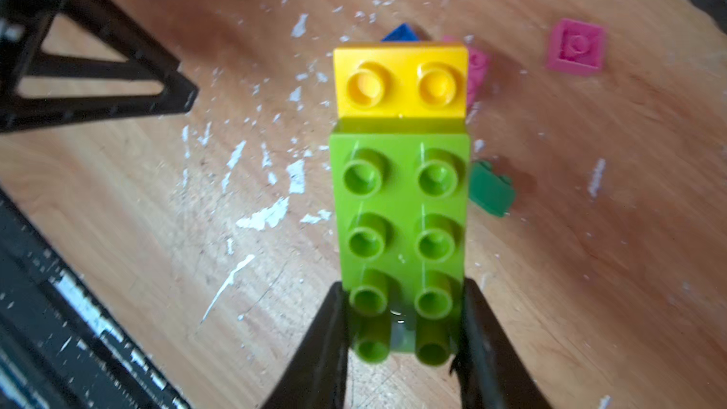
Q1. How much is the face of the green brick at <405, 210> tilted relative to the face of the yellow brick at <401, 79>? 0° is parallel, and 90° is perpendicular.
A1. 2 deg

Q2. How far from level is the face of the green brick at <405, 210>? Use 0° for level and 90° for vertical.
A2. 26 deg

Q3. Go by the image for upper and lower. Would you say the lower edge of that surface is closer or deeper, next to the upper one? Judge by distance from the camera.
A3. deeper

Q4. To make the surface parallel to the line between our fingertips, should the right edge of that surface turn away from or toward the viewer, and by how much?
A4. turn it away from the viewer by 1 deg

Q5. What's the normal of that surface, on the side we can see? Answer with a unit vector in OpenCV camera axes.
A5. x=-0.14, y=0.49, z=-0.86

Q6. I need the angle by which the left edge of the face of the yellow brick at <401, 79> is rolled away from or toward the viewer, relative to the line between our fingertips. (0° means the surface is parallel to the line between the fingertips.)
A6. away by 3 deg

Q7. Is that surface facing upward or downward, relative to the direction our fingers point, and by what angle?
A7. up by 12 deg

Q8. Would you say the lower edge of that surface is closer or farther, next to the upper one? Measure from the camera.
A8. farther

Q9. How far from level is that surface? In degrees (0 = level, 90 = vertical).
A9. 25 deg

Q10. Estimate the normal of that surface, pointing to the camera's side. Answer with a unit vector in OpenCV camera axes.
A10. x=-0.17, y=0.48, z=-0.86

